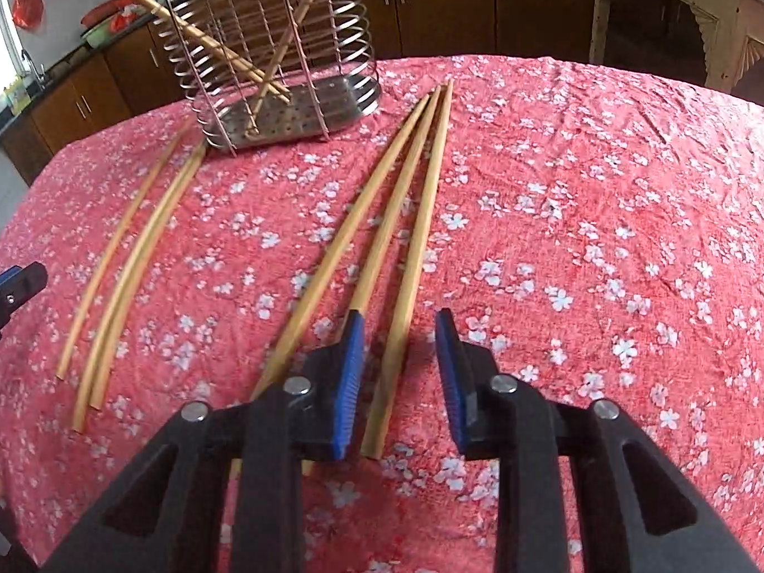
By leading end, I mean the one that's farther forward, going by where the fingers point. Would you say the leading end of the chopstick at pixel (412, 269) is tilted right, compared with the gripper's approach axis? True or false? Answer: True.
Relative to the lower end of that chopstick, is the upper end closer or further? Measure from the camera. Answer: Further.
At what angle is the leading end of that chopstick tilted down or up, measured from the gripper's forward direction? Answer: Up by 38 deg.
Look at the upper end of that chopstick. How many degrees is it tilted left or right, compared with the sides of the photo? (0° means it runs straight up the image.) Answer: Right by 12 deg.
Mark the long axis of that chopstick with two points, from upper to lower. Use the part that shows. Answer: (451, 79) and (369, 457)
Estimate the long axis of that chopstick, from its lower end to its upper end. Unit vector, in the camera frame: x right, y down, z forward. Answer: [0.23, -0.85, 0.47]
